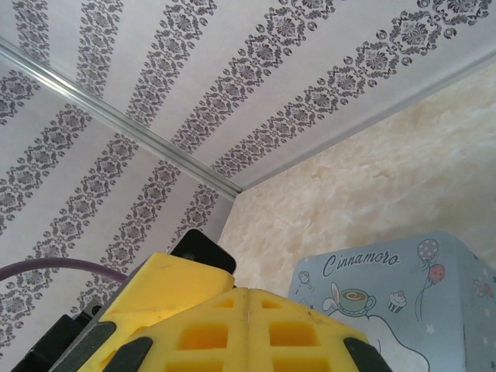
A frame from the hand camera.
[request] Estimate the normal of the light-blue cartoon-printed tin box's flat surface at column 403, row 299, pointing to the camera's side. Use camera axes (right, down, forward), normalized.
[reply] (-0.80, -0.50, -0.33)
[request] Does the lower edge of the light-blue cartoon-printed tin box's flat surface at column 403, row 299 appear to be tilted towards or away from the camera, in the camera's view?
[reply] Towards the camera.
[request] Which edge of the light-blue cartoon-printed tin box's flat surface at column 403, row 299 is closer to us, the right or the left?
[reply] The right edge.
